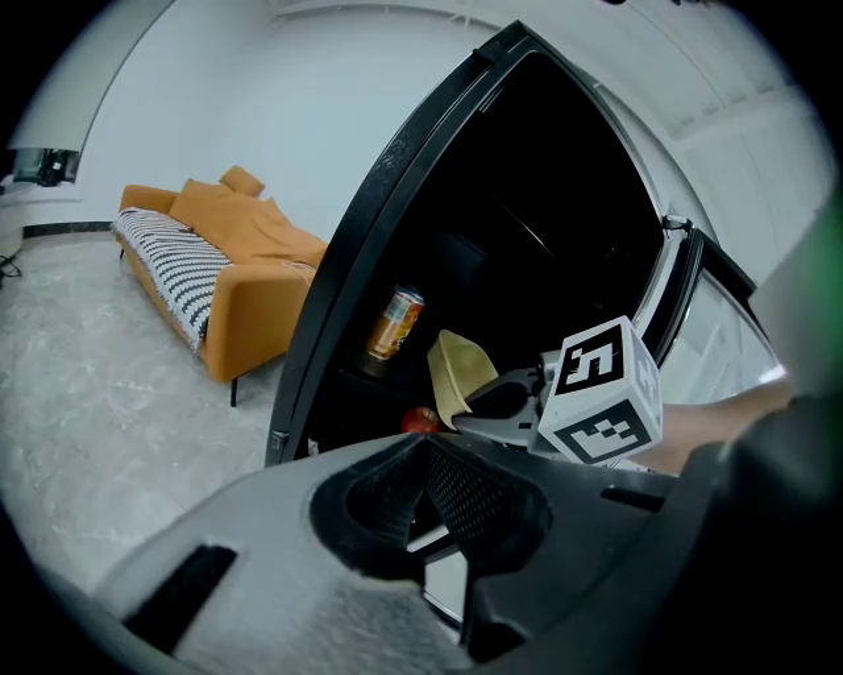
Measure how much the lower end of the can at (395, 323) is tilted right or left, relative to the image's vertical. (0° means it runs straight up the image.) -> 30 deg left.
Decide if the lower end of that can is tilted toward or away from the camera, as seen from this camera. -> Away.
